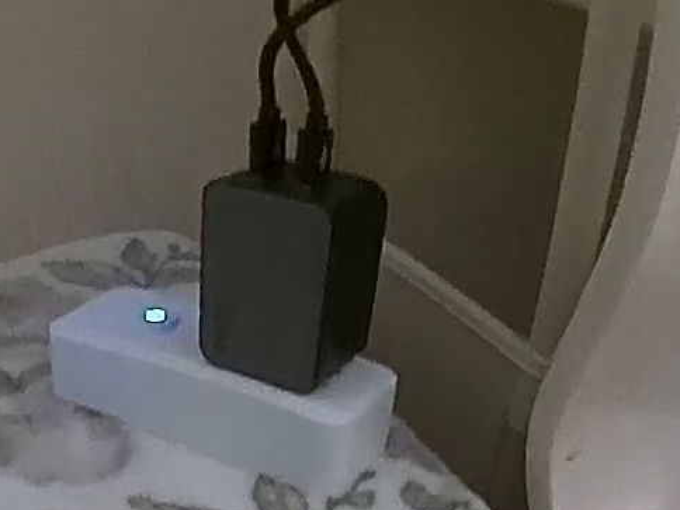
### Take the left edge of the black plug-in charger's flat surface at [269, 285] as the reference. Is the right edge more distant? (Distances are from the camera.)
no

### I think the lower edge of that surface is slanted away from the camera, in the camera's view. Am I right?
yes

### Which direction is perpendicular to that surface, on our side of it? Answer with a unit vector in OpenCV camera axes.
[-0.38, 0.28, -0.88]

